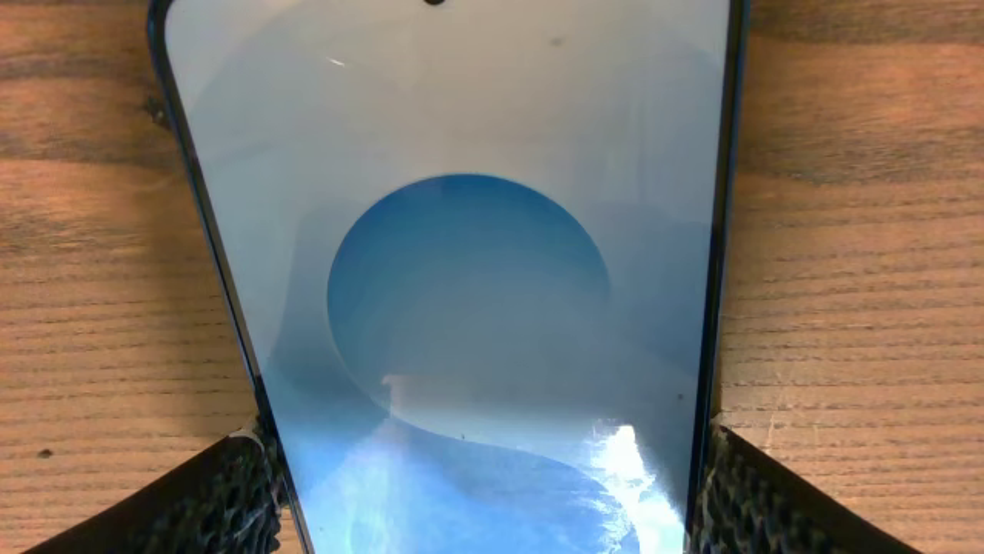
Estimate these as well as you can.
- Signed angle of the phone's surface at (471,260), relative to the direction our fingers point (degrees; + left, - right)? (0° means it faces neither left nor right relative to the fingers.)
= 1
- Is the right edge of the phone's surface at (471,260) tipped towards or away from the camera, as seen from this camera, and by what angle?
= 4 degrees towards
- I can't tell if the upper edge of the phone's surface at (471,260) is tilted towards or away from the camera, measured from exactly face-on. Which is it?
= towards
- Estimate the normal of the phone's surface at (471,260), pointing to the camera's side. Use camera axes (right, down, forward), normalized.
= [-0.02, 0.36, -0.93]
